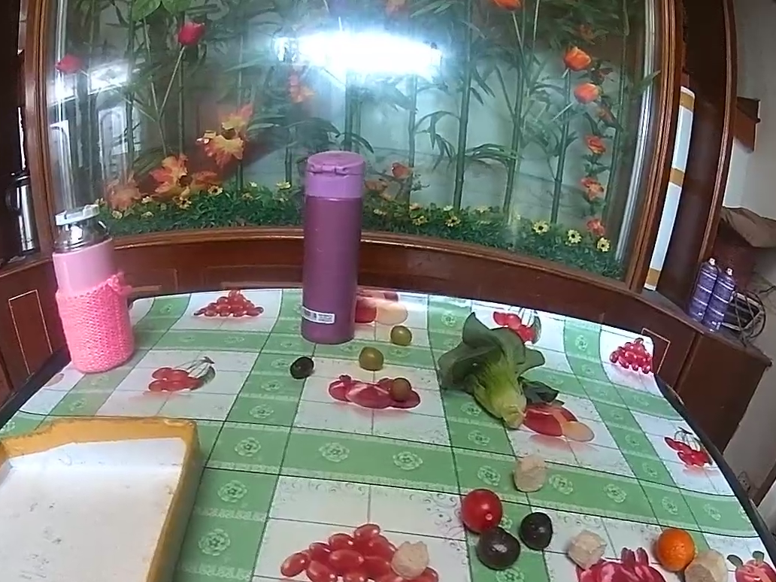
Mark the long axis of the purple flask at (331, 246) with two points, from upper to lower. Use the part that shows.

(335, 150) and (326, 345)

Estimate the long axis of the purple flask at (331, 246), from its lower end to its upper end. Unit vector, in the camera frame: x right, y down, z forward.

(0.11, -0.95, -0.30)

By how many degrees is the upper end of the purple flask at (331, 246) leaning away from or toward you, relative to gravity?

0 degrees.

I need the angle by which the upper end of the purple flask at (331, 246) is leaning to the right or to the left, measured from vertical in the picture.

Right by 3 degrees.

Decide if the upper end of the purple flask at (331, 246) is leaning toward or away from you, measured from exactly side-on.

Toward.

